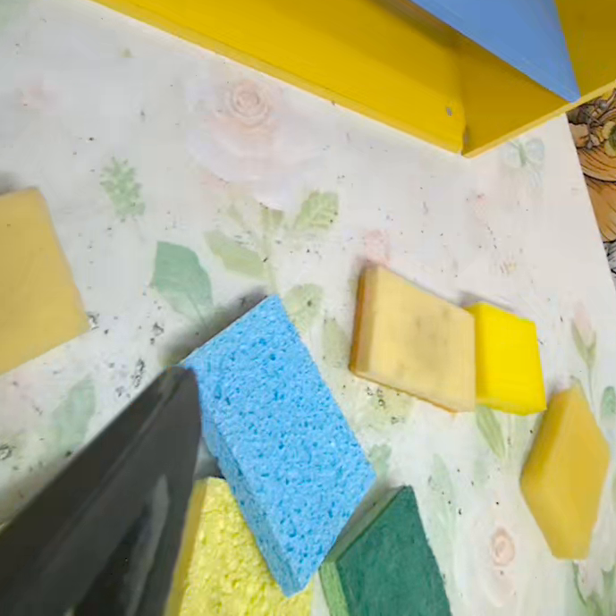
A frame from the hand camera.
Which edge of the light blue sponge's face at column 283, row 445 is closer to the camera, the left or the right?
Left.
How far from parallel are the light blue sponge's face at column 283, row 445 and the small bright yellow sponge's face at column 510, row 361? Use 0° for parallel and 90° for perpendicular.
11°.
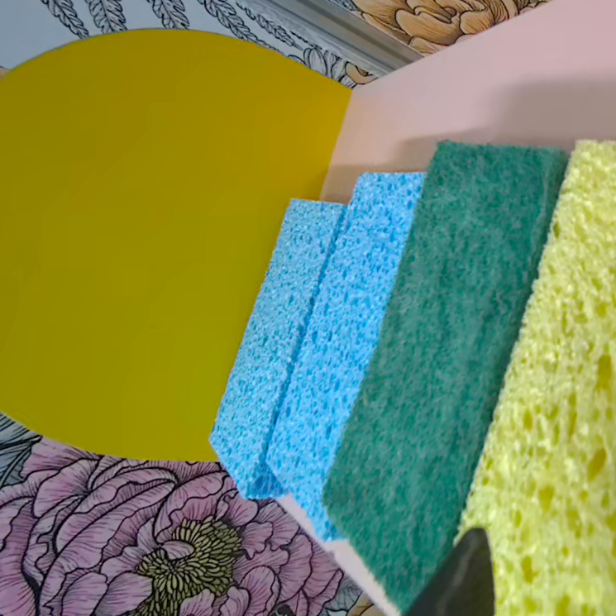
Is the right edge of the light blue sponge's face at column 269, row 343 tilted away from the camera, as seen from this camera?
No.
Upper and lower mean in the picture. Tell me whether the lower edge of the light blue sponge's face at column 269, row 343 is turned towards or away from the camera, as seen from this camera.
Towards.
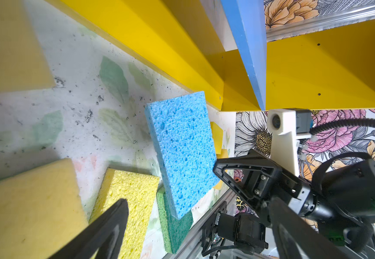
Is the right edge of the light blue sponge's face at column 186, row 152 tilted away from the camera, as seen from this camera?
Yes.
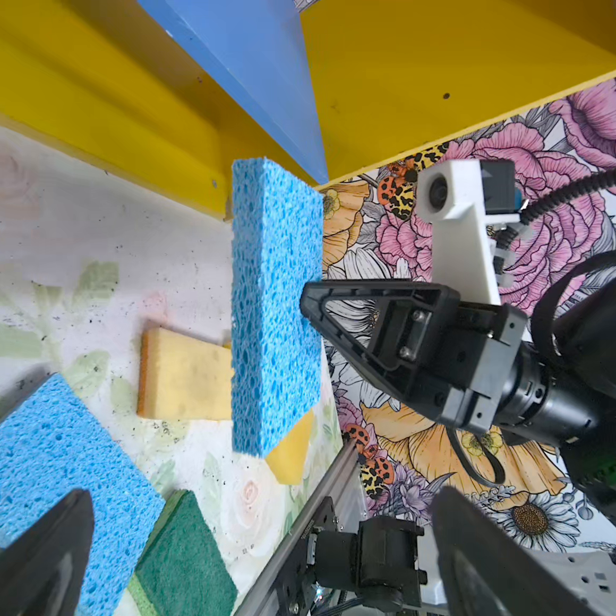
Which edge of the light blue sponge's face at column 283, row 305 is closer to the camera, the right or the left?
Left.
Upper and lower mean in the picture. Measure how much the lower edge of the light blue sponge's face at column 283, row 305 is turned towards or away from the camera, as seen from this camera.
Away by 6°.
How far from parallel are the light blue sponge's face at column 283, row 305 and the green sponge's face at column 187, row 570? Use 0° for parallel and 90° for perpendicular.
14°.
